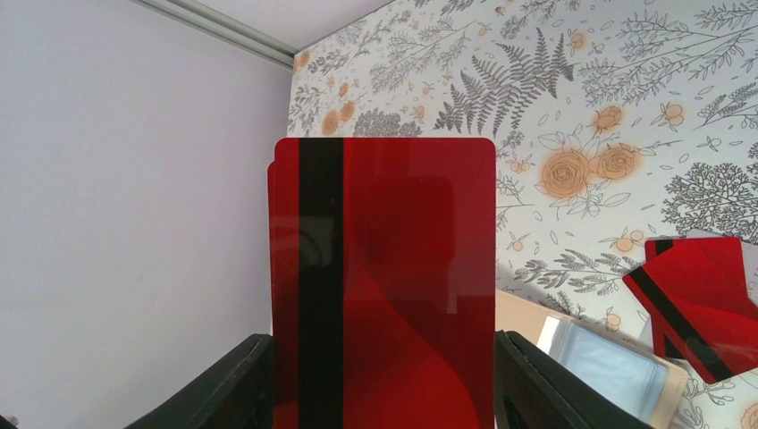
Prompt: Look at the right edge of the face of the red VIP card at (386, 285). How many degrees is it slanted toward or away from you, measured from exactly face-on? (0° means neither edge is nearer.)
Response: Away from me by 1 degree

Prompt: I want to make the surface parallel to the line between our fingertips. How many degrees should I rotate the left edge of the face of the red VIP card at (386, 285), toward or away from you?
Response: Turn it away from me by 2 degrees

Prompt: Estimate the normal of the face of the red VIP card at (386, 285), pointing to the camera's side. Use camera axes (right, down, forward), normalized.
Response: (0.00, 0.01, -1.00)

